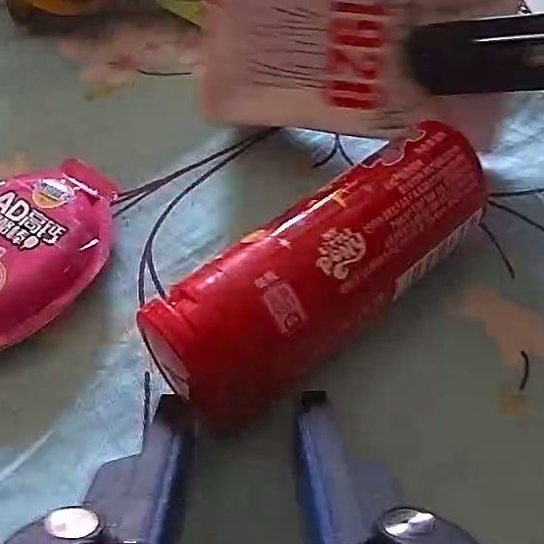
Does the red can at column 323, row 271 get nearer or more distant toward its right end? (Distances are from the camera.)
More distant
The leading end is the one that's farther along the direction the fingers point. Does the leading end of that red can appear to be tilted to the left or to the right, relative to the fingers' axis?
Right
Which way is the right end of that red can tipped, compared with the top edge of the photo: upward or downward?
Up
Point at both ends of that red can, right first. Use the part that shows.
column 472, row 148 and column 171, row 391
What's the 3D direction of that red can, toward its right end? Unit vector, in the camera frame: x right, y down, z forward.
(0.73, -0.55, 0.40)
